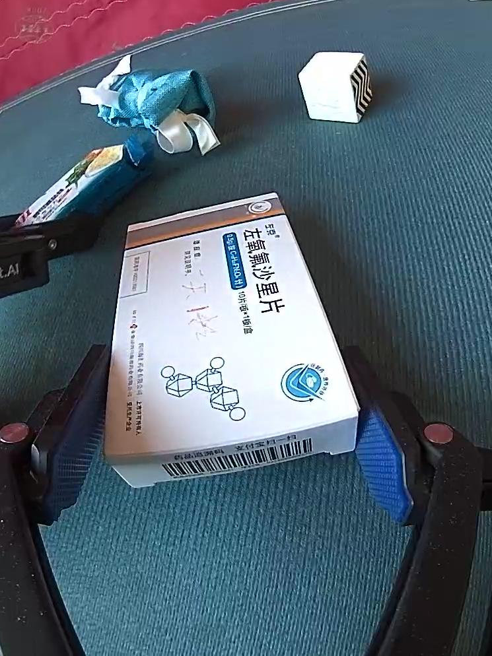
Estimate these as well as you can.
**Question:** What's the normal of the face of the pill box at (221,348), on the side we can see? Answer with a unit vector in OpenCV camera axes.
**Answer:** [-0.13, -0.63, -0.76]

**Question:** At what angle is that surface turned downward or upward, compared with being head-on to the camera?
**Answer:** 37° upward

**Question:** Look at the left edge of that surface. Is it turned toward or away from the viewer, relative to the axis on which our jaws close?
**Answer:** away from the viewer

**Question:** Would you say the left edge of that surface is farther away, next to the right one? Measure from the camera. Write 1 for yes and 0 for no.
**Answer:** 1

